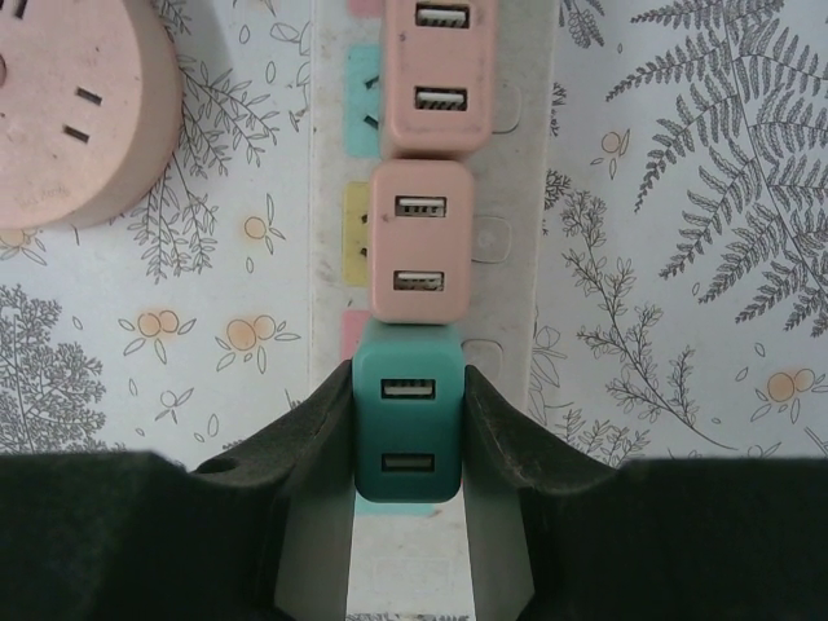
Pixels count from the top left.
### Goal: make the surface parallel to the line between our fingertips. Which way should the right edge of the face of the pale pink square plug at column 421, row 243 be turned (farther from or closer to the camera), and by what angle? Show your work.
Normal (right, down, forward): [-0.05, 0.18, -0.98]
Line between the fingertips: [1.00, 0.00, -0.01]
Result: turn it 2 deg farther from the camera

